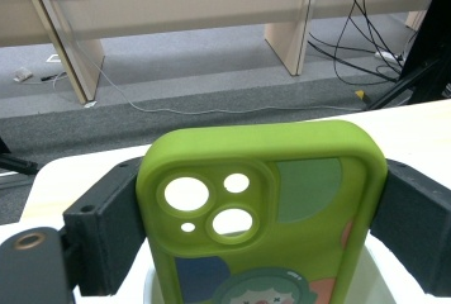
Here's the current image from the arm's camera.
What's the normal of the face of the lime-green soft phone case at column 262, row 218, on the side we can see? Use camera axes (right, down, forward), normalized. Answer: [0.05, 0.44, -0.90]
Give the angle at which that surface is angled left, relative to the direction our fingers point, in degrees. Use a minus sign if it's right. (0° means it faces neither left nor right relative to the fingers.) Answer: -5
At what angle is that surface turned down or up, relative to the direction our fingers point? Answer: 8° down
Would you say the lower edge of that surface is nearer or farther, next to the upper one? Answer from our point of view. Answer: farther
